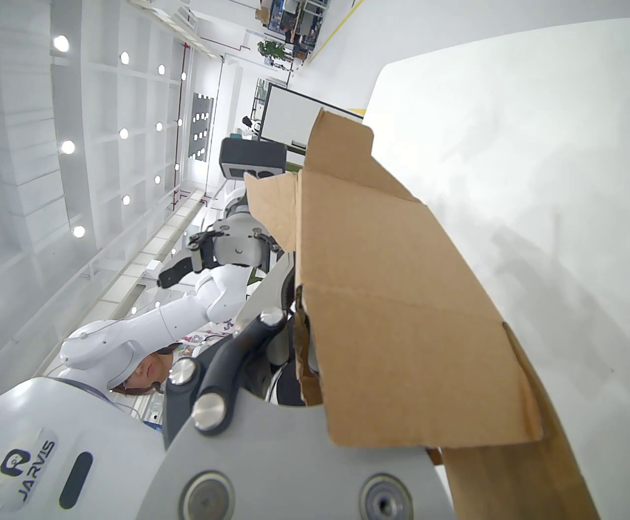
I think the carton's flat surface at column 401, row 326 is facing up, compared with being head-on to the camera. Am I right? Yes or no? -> Yes
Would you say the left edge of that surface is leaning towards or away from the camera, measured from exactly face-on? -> Towards the camera
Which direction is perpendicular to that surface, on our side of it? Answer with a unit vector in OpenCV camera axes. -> [0.30, -0.61, -0.74]
